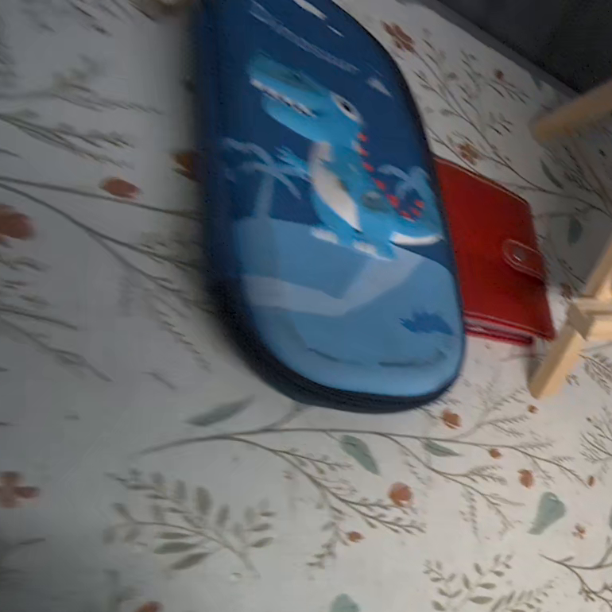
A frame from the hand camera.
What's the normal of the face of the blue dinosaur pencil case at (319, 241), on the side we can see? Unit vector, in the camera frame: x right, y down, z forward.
x=0.18, y=-0.42, z=-0.89
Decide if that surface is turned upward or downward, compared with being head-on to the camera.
upward
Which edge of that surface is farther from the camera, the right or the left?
the right edge
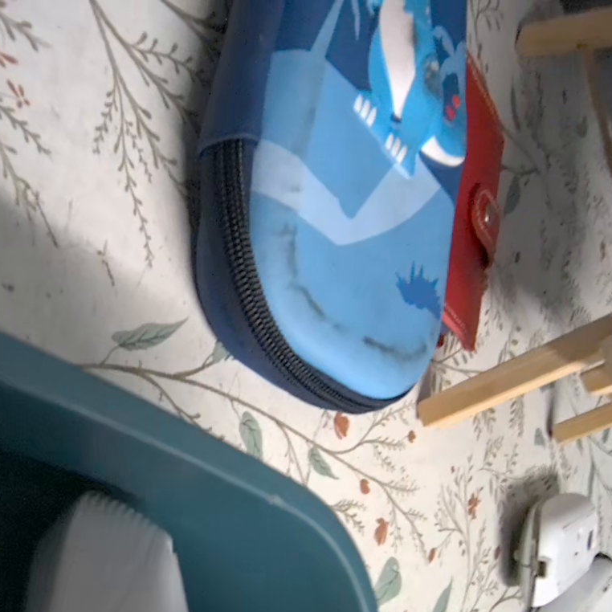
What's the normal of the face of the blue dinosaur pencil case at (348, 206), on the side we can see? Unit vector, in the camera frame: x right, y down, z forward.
x=0.73, y=-0.13, z=-0.68
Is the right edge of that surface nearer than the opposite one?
nope
